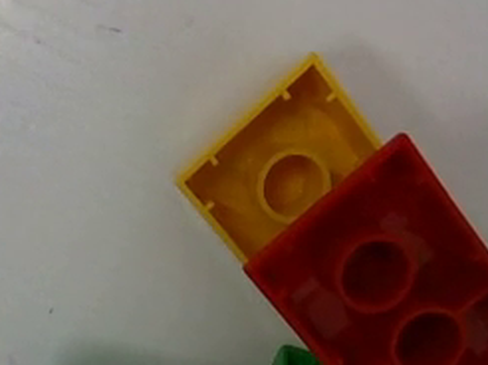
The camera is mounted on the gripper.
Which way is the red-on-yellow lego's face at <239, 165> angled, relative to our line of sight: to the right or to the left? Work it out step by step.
Normal (right, down, forward): (0.16, 0.04, -0.99)
Result: right
